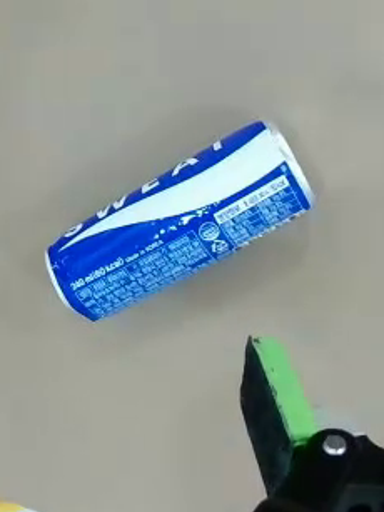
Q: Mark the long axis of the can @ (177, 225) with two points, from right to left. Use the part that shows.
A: (297, 161) and (55, 286)
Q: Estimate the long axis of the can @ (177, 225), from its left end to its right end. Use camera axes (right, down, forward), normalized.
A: x=0.88, y=-0.44, z=-0.19
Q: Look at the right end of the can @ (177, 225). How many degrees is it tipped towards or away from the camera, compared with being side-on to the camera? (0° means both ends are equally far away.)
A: 11 degrees towards the camera
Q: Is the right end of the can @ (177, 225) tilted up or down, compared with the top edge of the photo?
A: Up
